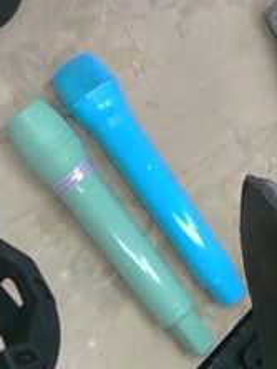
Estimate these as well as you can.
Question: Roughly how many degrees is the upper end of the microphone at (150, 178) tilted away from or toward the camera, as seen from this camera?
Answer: 10 degrees toward the camera.

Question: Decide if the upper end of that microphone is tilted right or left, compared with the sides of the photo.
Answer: Left.

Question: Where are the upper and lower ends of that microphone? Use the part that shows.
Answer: (69, 60) and (236, 302)

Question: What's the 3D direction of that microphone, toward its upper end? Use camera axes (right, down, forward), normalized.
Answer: (-0.56, -0.81, -0.17)

